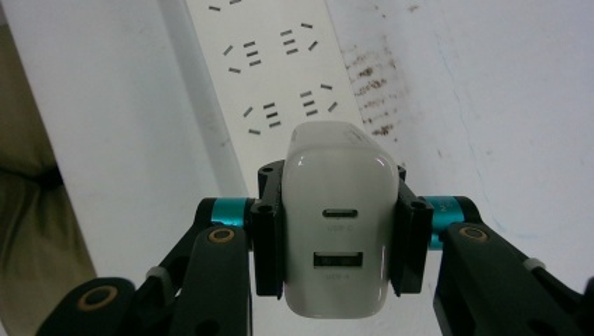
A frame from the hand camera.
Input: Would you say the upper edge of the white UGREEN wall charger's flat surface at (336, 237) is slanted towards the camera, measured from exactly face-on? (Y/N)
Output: Y
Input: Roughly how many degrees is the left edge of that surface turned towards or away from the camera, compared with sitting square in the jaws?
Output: 0 degrees
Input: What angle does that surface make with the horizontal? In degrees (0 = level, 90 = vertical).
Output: 13 degrees
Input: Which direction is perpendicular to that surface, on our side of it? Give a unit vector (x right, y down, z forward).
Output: x=0.00, y=0.25, z=-0.97
